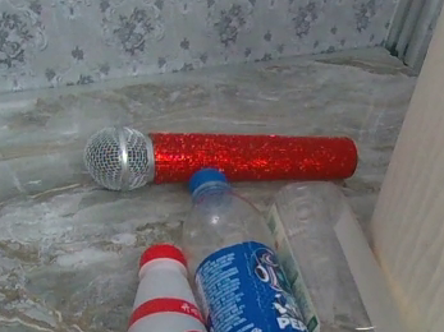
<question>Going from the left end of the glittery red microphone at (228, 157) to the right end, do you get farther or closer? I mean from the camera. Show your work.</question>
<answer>Ends: right (357, 158); left (84, 157)
Axis, left to right (right, down, forward): x=0.95, y=-0.03, z=0.30
Result: Farther</answer>
